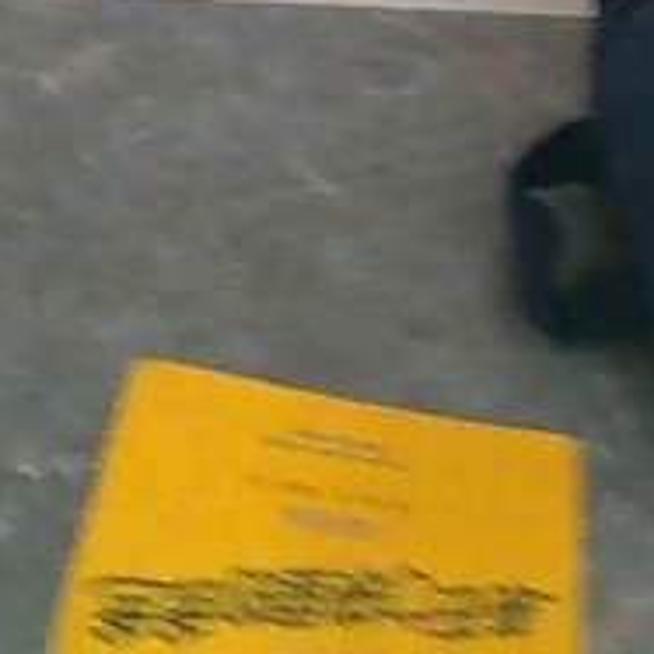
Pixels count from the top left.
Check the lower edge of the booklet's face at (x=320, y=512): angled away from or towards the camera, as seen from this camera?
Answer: towards
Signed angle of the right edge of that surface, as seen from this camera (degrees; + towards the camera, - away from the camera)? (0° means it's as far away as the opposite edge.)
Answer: -9
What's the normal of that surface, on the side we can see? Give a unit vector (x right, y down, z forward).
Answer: [0.14, -0.56, -0.82]
